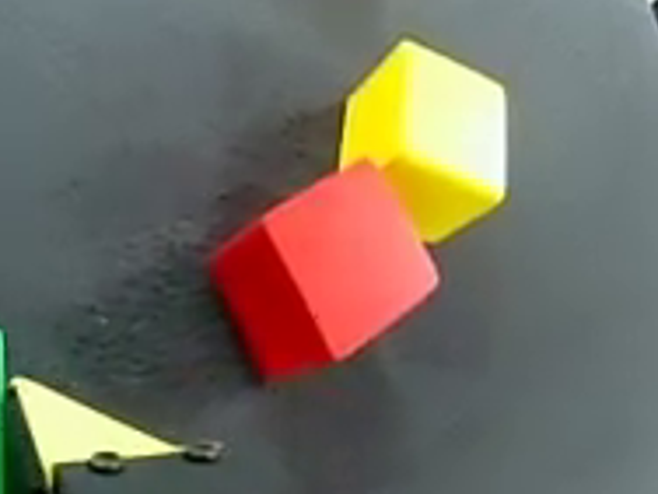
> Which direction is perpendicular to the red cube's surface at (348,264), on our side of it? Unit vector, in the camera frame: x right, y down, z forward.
x=0.47, y=-0.28, z=-0.84
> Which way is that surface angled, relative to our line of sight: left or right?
Right.
